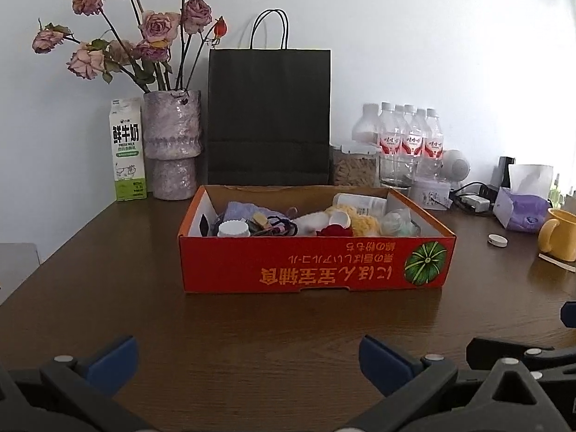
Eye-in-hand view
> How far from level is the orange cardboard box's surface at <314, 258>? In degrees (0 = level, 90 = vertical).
88°
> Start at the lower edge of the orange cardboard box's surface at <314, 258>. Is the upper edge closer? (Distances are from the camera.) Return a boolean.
true
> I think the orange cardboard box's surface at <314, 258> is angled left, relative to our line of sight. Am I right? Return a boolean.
false
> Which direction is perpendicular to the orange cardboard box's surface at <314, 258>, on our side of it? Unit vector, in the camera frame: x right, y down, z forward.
x=0.11, y=0.37, z=-0.92
